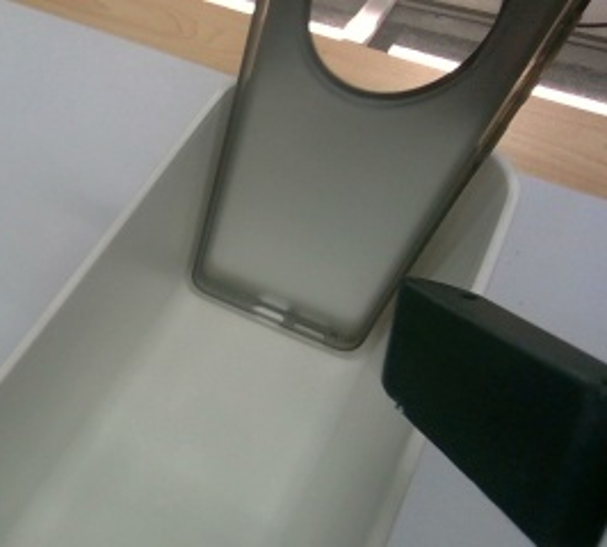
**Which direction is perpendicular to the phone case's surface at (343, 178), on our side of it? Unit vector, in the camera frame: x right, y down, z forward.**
(-0.23, 0.55, -0.80)

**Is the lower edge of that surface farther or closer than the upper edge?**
Farther.

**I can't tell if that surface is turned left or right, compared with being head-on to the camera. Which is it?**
Left.

